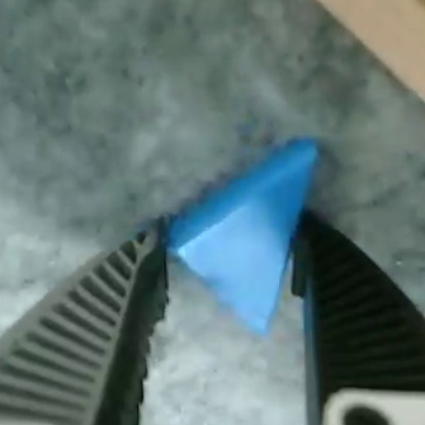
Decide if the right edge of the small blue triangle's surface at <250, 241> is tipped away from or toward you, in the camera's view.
Away from me

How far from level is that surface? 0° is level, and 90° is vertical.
3 degrees

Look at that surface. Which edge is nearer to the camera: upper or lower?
The upper edge

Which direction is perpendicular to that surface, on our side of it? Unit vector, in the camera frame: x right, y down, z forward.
[0.13, 0.59, -0.80]

